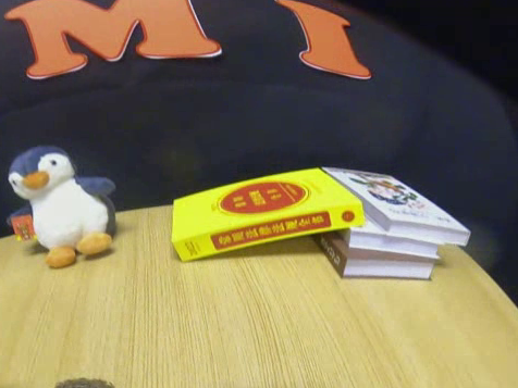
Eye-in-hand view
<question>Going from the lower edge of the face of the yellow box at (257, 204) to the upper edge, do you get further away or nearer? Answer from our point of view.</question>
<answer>Further away.</answer>
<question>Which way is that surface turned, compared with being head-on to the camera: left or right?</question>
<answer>Left.</answer>
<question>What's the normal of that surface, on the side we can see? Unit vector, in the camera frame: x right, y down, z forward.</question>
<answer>[-0.26, -0.88, -0.39]</answer>
